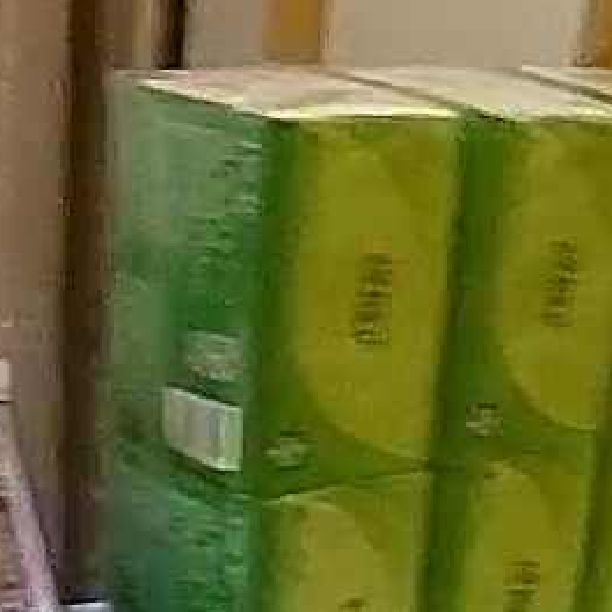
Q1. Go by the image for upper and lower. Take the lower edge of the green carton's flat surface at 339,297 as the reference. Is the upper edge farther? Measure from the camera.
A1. no

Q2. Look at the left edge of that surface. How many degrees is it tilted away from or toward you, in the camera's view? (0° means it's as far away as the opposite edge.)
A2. toward by 35 deg

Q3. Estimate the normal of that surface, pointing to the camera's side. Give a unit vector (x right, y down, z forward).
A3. [0.54, 0.25, -0.80]

